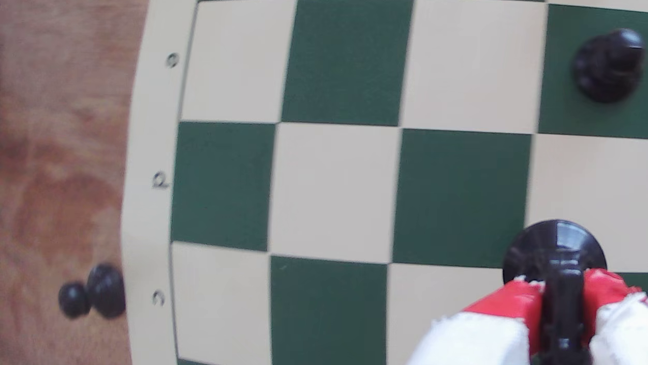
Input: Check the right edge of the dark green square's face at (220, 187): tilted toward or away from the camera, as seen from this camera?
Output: toward
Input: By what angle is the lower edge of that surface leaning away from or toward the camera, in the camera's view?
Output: 1 deg away
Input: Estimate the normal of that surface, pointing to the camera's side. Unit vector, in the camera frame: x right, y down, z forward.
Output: x=-0.27, y=0.00, z=-0.96
